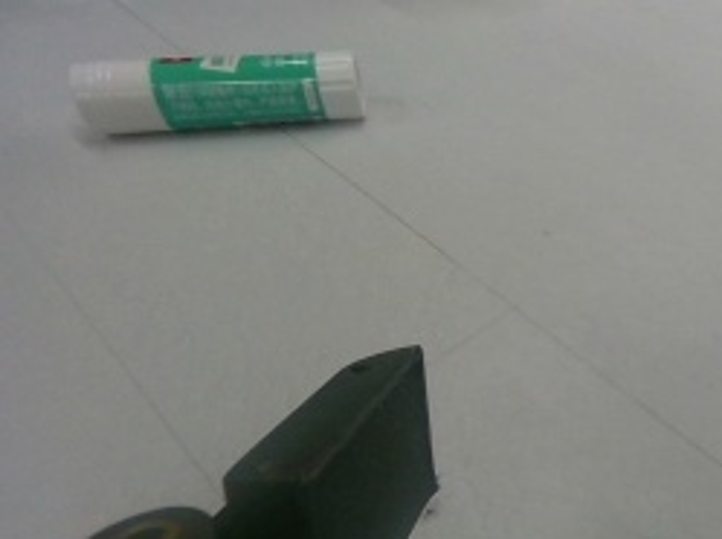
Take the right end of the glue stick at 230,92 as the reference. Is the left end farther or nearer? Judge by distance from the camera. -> farther
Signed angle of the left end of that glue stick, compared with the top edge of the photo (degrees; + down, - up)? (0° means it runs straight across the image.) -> 2
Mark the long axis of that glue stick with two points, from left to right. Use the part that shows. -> 75,96 and 359,87
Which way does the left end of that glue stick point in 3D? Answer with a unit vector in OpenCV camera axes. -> [-0.98, 0.12, 0.12]
